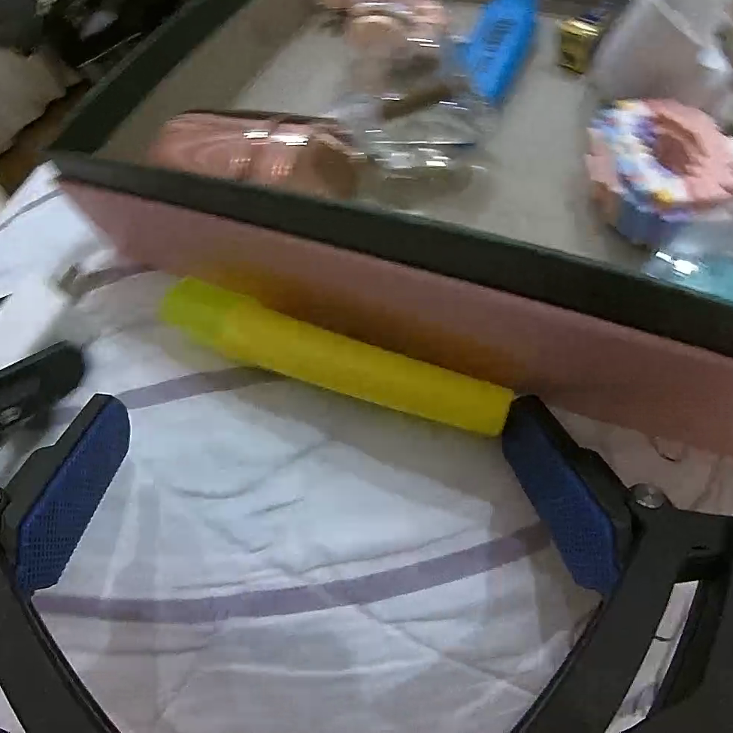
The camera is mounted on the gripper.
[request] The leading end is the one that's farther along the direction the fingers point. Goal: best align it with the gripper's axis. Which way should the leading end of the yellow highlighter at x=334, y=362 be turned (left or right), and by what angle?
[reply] Turn it right by 62°.
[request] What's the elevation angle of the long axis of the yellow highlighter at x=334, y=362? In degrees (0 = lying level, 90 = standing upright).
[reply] 0°.
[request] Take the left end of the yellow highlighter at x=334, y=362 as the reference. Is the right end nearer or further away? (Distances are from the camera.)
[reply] Nearer.
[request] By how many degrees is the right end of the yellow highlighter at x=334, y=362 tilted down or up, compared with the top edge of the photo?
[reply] Down by 19°.
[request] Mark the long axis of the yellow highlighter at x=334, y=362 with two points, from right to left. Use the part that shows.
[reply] x=507, y=416 and x=164, y=300
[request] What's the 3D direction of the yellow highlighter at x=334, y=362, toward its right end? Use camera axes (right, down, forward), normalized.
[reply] [0.92, 0.30, -0.26]
